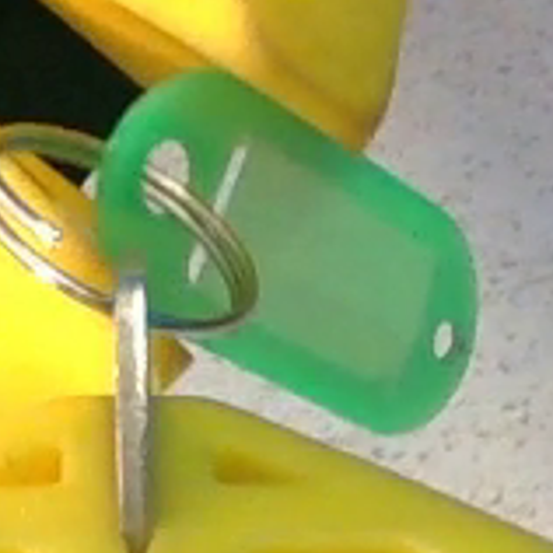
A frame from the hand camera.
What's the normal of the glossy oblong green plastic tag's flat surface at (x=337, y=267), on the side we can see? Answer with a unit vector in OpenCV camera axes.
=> x=0.65, y=0.24, z=-0.72
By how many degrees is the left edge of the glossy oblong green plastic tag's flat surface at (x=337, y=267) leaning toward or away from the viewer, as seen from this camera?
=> 44° toward the viewer
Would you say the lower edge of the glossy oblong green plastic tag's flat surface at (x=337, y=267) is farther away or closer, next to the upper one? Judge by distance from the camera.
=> farther away
